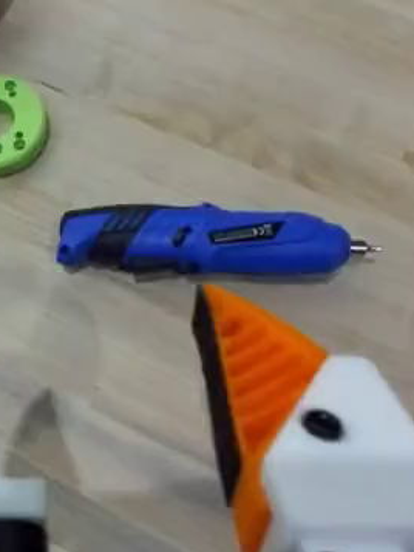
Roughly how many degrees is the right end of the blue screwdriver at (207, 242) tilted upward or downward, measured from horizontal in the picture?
down by 3 degrees

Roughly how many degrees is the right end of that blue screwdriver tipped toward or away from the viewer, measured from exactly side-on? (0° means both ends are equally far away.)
away by 6 degrees

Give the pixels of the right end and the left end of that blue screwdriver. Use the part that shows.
(380, 252) and (58, 233)

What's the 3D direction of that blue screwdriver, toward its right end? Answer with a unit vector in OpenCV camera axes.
(0.99, 0.07, 0.11)

